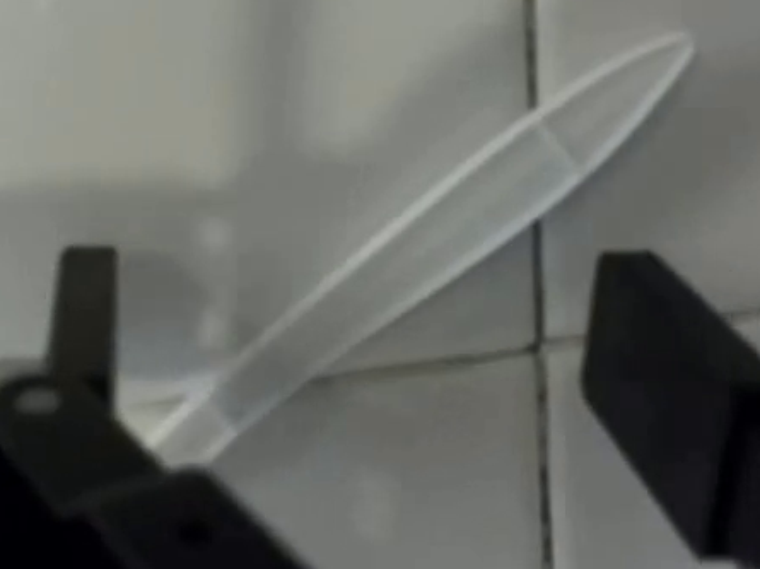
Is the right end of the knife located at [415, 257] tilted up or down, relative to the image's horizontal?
up

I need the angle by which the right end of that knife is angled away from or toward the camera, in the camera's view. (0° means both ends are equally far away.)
toward by 1 degree

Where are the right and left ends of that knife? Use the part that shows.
[695, 47] and [154, 453]

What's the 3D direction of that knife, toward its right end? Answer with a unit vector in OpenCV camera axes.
[0.79, -0.61, -0.05]

